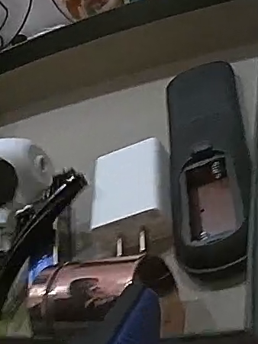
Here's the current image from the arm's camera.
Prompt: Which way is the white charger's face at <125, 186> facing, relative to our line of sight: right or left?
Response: left

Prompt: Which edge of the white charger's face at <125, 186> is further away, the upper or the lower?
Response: upper

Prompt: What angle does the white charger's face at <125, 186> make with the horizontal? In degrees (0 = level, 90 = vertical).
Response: 1 degree

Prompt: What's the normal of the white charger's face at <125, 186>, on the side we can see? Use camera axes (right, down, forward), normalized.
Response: (-0.48, -0.61, -0.62)

